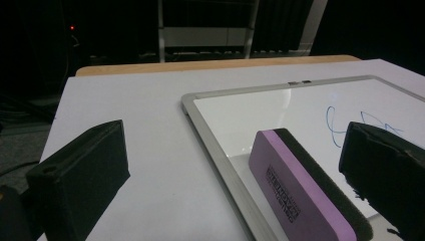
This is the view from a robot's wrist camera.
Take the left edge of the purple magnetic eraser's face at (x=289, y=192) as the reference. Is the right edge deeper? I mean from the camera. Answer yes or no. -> no
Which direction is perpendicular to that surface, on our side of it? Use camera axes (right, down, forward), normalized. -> x=-0.94, y=0.00, z=-0.33
